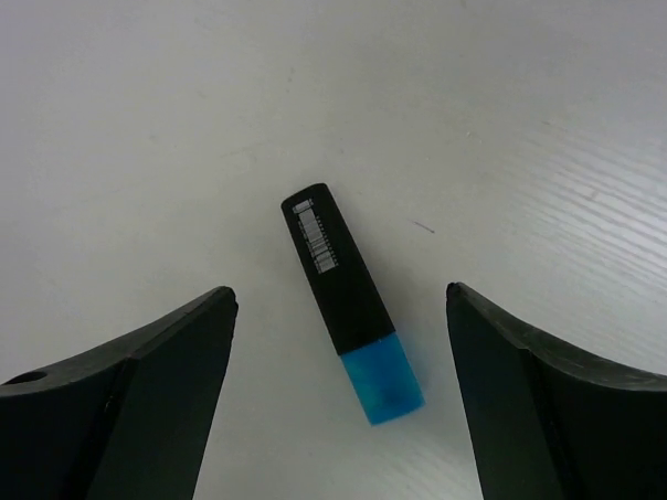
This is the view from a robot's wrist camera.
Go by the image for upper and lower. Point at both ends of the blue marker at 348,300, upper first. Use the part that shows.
300,191 and 399,417
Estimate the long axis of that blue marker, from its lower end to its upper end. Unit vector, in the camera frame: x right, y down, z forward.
(-0.40, -0.91, 0.14)
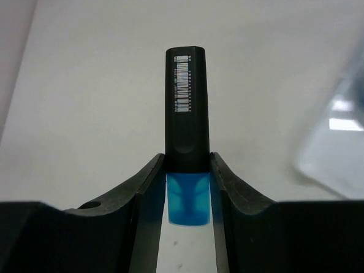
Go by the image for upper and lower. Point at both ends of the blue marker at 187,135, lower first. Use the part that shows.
188,225 and 185,46
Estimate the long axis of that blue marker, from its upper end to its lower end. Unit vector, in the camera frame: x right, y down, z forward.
(0.02, 1.00, -0.07)
